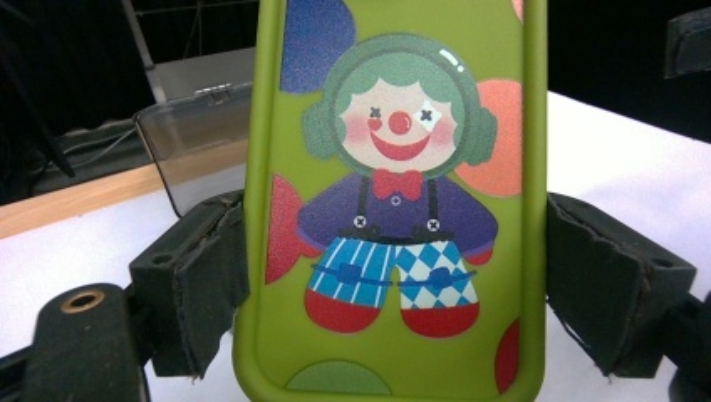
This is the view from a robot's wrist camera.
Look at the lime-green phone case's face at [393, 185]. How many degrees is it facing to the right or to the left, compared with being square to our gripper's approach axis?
3 degrees to the left
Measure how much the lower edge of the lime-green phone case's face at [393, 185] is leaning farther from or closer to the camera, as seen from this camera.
7 degrees closer to the camera
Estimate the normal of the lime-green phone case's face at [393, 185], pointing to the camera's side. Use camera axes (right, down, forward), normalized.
(-0.05, -0.07, -1.00)
